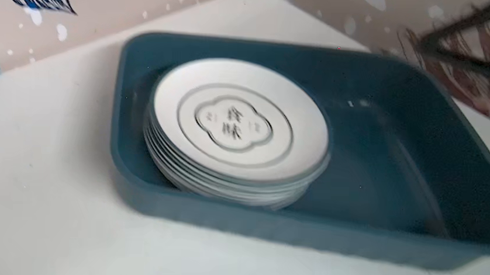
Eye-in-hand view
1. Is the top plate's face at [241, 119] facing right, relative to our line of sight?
yep
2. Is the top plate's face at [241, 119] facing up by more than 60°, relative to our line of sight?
nope
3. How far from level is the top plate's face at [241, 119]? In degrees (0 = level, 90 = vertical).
4°
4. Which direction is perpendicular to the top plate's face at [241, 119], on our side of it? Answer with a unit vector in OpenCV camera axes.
(0.25, -0.63, -0.74)
